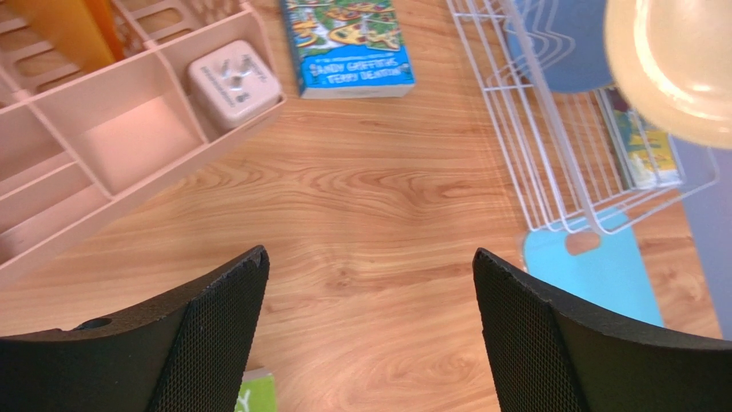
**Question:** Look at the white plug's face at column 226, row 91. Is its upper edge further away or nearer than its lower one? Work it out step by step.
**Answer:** Normal (right, down, forward): [0.39, -0.15, -0.91]
Result: further away

